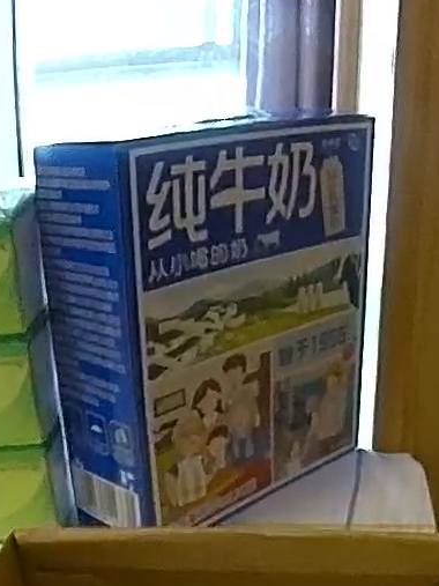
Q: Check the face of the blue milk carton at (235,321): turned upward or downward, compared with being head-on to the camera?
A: Down.
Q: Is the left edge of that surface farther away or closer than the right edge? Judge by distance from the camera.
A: Closer.
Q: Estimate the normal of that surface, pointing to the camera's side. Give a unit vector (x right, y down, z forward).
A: (0.69, 0.18, -0.70)
